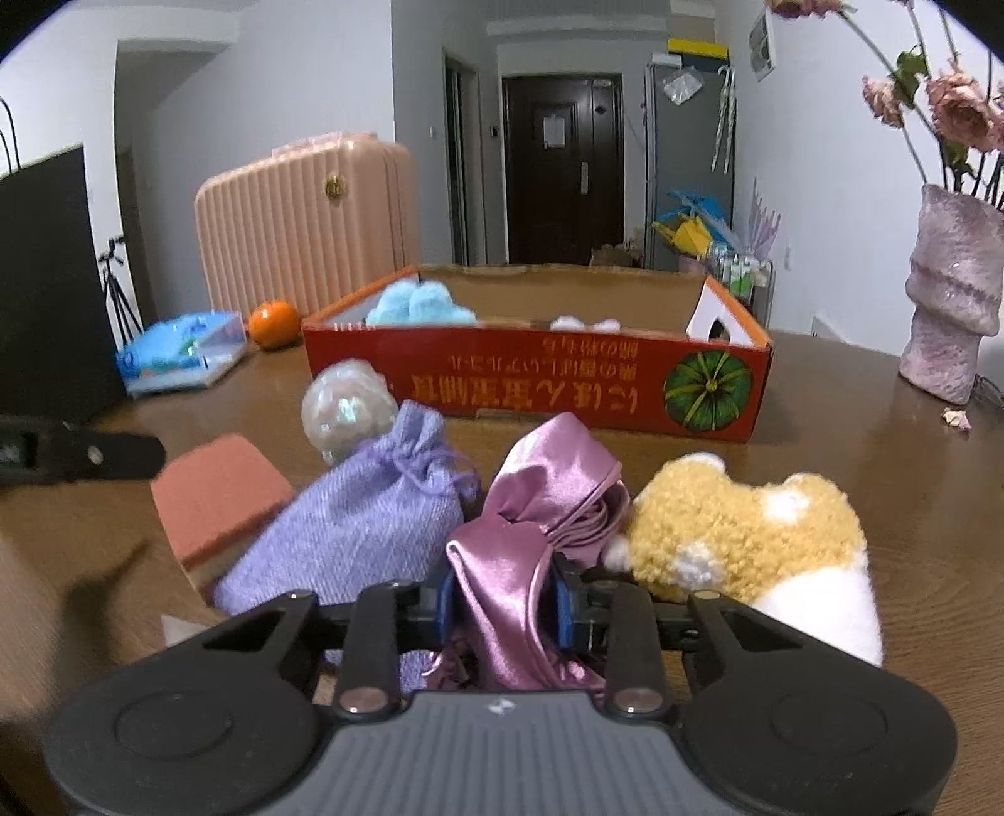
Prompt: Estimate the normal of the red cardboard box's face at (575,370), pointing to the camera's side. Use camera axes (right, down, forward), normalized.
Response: (-0.22, 0.50, -0.84)

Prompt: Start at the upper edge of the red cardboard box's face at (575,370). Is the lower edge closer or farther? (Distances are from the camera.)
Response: Farther.

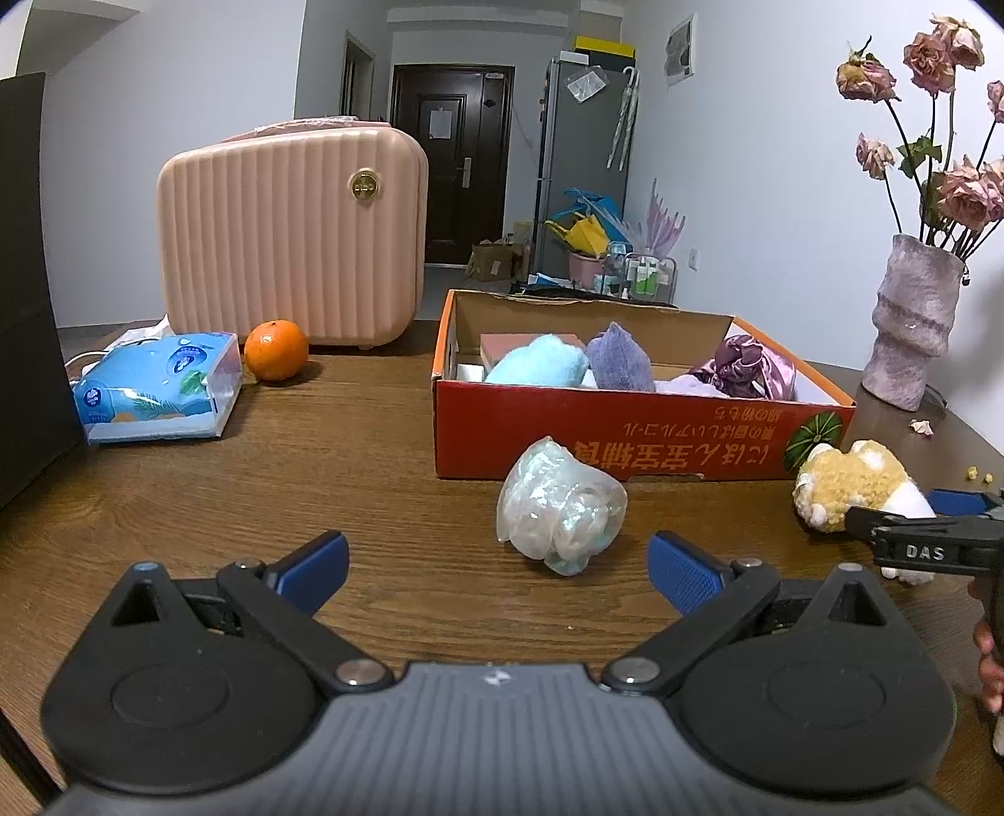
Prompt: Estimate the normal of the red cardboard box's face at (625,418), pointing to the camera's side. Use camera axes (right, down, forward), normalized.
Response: (0.05, 0.52, -0.86)

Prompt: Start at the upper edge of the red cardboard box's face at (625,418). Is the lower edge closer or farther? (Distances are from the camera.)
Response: Farther.

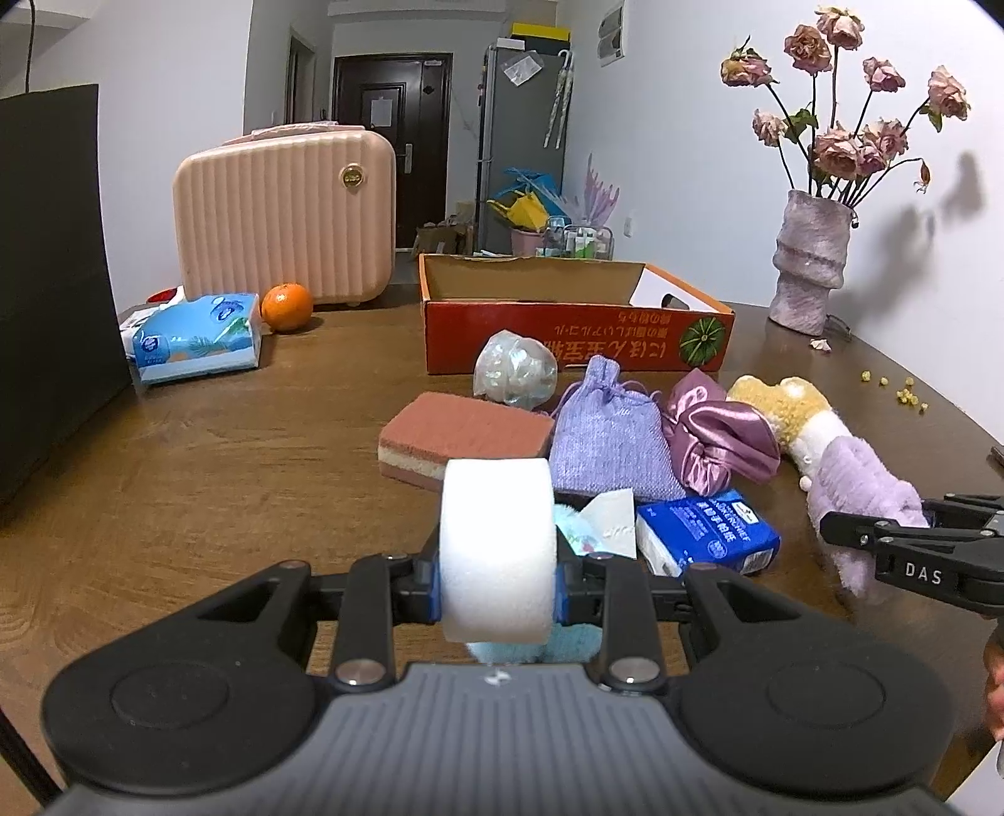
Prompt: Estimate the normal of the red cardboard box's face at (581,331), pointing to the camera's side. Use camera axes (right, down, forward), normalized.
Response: (0.18, 0.55, -0.82)

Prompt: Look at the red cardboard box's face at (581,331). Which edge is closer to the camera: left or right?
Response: Left.

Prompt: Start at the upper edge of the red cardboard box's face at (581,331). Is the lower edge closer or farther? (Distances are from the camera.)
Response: Farther.

